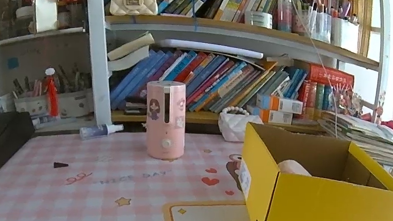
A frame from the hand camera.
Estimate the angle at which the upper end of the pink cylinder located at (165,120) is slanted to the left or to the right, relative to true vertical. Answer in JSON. {"direction": "right", "degrees": 1}
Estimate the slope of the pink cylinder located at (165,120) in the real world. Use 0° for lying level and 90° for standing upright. 89 degrees
